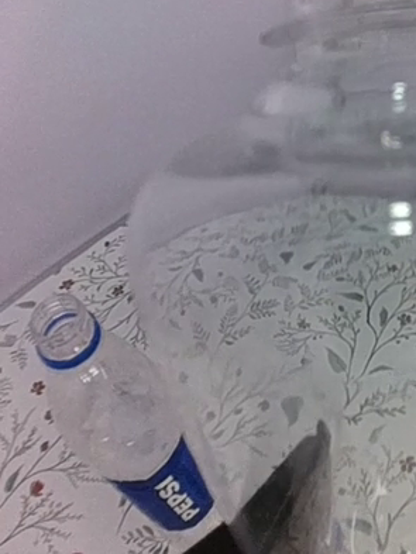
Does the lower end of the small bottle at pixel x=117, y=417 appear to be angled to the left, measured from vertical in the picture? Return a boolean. false
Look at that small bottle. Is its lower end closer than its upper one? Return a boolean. false
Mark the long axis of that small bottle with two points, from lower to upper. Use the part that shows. x=201, y=526 and x=48, y=297
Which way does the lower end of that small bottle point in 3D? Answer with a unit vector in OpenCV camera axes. [0.27, 0.82, 0.51]
